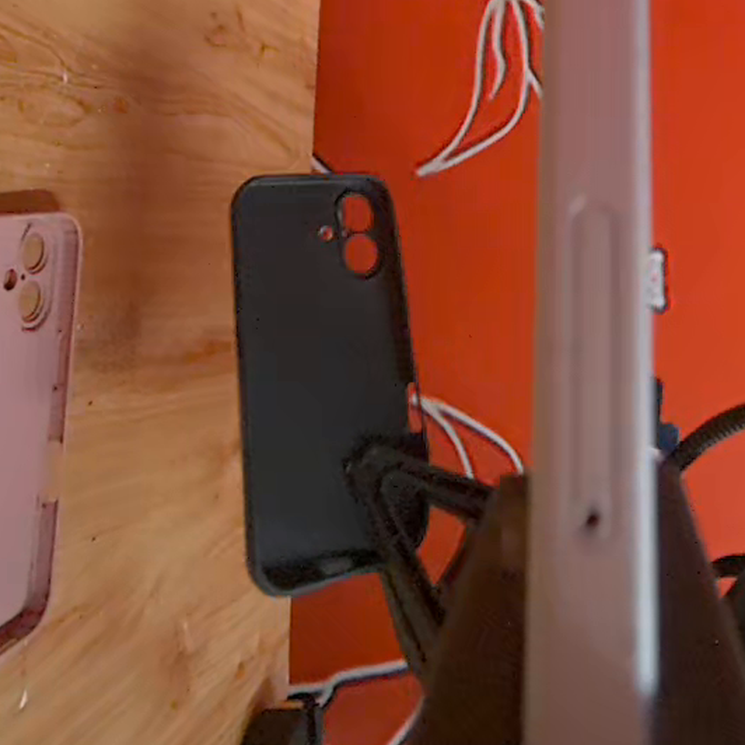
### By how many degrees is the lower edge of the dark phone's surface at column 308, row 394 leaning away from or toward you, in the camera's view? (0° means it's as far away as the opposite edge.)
toward by 1 degree

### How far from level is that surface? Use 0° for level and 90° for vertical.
43 degrees

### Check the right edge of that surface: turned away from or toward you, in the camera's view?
away

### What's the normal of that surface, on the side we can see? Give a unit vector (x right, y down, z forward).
[0.51, -0.03, -0.86]

